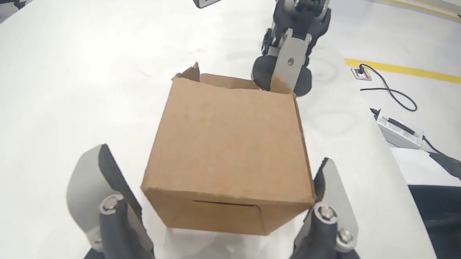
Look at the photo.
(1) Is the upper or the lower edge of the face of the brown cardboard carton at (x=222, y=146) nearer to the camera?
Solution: Lower.
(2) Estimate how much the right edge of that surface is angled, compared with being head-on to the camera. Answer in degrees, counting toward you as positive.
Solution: -6
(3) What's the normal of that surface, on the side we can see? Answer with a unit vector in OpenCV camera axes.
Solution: x=0.12, y=-0.65, z=-0.75
